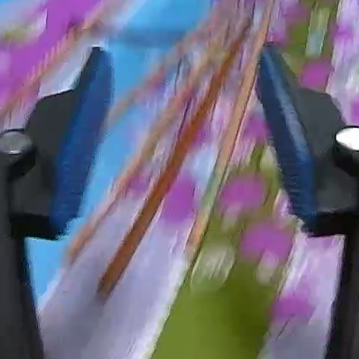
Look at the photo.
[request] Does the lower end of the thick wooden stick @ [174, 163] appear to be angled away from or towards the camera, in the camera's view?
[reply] towards
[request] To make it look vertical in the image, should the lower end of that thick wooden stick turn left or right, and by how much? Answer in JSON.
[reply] {"turn": "right", "degrees": 29}
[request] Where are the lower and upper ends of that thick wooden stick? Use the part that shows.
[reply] [98, 294] and [245, 25]
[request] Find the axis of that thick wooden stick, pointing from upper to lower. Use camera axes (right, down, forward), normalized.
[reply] x=-0.39, y=0.78, z=-0.49
